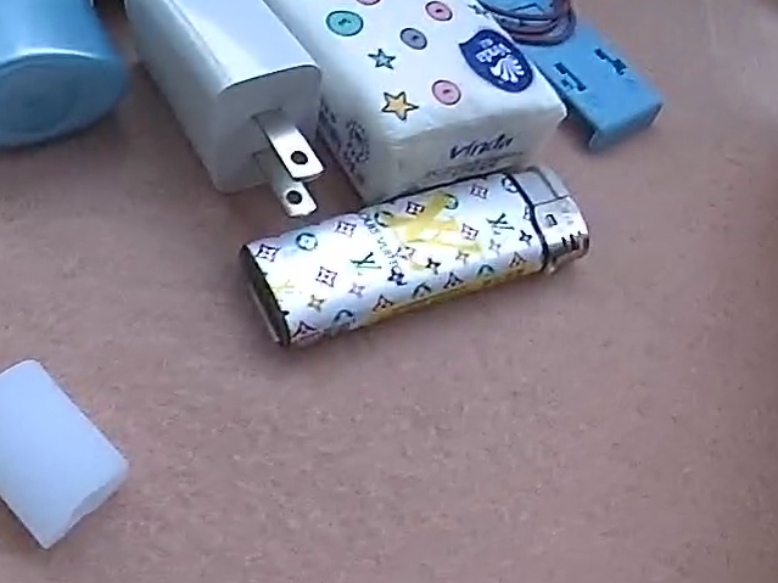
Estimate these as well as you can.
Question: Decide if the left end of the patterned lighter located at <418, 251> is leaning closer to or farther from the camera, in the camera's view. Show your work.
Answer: Ends: left <256, 307>; right <578, 201>
Axis, right to left (right, down, forward): (-0.85, 0.31, -0.44)
Result: Closer.

